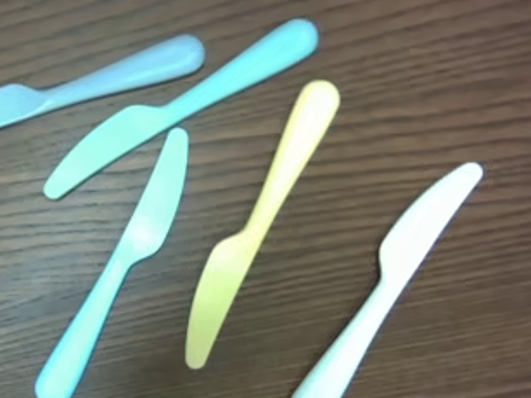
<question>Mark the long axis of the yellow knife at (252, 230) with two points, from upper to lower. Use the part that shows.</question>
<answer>(333, 84) and (178, 361)</answer>
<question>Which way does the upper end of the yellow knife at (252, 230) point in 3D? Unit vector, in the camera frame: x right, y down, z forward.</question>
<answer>x=0.45, y=-0.87, z=0.21</answer>
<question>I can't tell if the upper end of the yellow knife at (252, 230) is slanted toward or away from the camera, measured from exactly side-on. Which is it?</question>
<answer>Away from the camera</answer>
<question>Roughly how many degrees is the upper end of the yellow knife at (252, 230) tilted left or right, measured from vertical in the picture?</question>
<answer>Right by 29°</answer>
